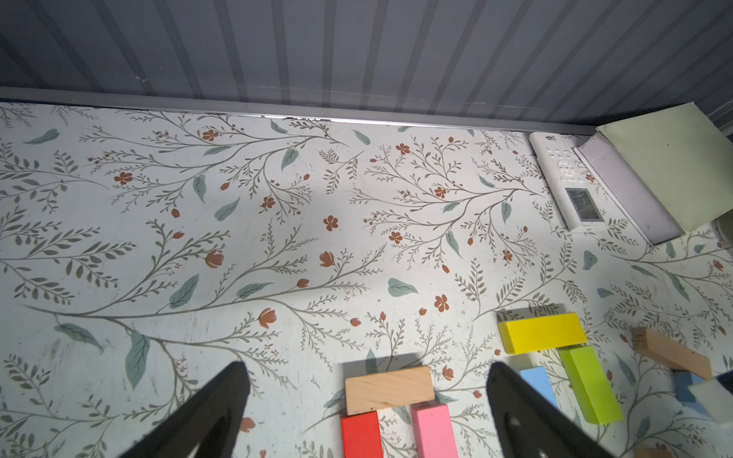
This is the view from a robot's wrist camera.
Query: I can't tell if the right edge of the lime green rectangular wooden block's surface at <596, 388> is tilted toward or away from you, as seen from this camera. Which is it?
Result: Away.
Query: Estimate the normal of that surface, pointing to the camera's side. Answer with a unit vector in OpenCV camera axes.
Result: [0.17, -0.44, -0.88]
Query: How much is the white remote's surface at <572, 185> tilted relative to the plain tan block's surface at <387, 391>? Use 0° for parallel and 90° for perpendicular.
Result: 2°.
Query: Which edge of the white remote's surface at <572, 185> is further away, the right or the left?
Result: Right.
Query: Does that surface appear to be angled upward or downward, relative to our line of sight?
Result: Up.
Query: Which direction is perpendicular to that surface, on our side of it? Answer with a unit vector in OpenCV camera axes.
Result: [0.18, -0.43, -0.88]
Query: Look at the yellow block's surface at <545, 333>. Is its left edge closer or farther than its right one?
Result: Closer.
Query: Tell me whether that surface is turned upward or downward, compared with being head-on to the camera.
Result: Up.
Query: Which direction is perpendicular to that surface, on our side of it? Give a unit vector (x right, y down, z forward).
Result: [0.18, -0.42, -0.89]
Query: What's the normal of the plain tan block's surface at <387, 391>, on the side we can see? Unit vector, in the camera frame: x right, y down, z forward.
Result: [0.19, -0.41, -0.89]
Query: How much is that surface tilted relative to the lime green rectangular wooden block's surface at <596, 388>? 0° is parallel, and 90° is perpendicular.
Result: 2°.
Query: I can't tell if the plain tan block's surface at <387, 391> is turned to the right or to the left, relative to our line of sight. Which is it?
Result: Right.
